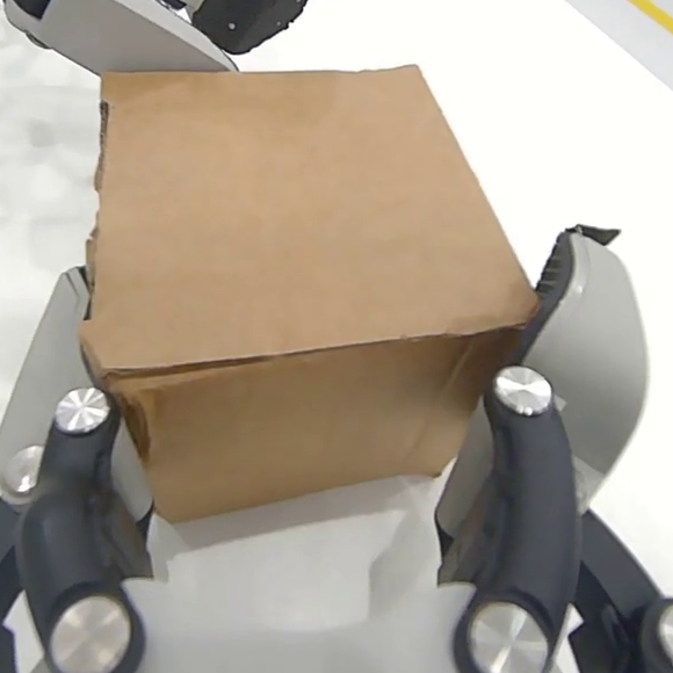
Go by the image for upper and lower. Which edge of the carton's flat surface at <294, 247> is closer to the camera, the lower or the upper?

lower

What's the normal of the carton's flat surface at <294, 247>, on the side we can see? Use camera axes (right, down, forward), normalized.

[0.12, -0.51, -0.85]

